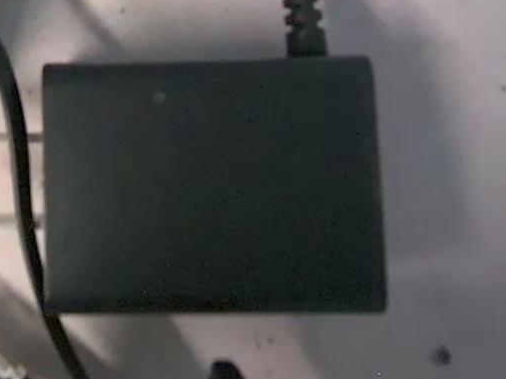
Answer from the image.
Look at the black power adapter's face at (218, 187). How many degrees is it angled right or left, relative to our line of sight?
right by 6 degrees

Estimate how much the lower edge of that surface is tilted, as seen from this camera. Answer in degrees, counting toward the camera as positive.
-8

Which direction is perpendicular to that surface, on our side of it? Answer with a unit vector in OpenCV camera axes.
[0.15, 0.13, -0.98]

